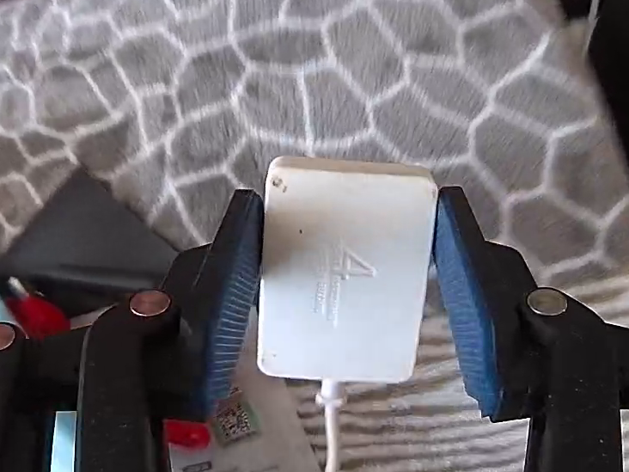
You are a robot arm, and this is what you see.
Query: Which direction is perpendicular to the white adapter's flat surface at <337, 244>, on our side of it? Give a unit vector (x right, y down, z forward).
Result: [-0.08, 0.34, -0.94]
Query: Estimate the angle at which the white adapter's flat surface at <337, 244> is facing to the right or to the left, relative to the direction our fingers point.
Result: left by 2°
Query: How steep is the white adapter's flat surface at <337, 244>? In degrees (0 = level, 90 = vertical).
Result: 37°
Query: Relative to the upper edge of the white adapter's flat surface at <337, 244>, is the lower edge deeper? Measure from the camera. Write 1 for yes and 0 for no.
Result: 1
